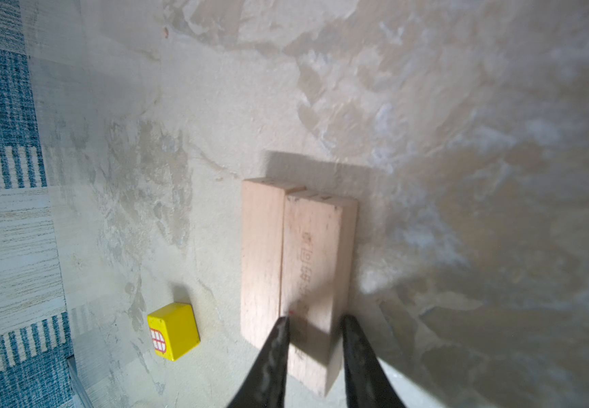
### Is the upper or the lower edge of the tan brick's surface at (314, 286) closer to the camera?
the upper edge

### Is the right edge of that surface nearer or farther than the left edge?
nearer

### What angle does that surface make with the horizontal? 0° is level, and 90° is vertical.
1 degree

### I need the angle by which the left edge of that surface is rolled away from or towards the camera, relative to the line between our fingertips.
32 degrees away from the camera

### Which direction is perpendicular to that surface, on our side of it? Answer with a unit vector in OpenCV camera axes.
[-0.60, 0.15, -0.78]

